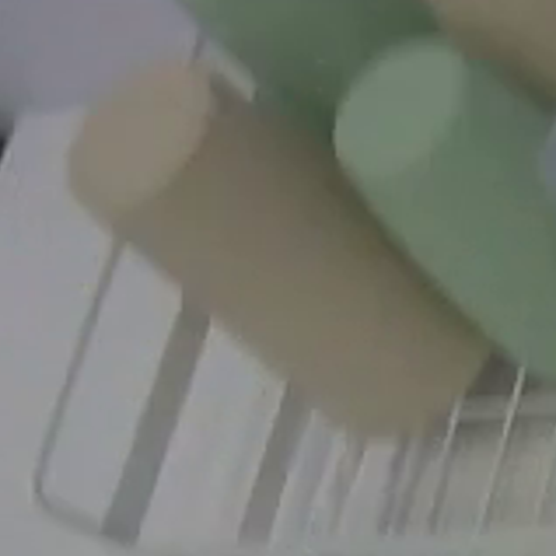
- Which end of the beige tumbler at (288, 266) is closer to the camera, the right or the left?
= The left end
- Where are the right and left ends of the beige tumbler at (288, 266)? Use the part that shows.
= (442, 417) and (109, 91)
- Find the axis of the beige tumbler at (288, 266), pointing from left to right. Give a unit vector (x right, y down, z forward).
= x=0.61, y=0.63, z=0.48
